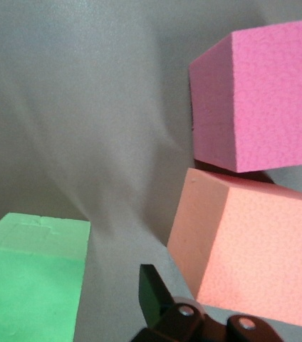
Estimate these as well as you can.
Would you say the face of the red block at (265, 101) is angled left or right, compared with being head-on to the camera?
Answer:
right
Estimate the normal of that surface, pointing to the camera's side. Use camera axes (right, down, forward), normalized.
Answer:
(0.13, 0.15, -0.98)
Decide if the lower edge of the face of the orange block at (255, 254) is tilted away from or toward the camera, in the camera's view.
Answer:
away
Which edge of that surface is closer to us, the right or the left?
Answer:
left
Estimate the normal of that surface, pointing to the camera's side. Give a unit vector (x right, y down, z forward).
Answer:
(0.15, 0.15, -0.98)
